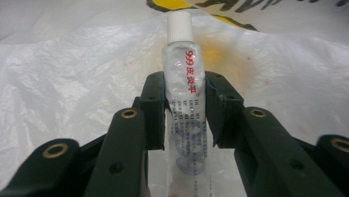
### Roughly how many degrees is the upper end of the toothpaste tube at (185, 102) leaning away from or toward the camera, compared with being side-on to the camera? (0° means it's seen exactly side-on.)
Toward by 4°.

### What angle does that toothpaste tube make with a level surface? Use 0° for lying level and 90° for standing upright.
38°.

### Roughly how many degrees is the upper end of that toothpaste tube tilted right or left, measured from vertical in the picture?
Left by 3°.

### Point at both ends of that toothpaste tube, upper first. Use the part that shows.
(181, 11) and (189, 196)

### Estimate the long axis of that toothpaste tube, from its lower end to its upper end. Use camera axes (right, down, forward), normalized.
(-0.05, -1.00, -0.03)

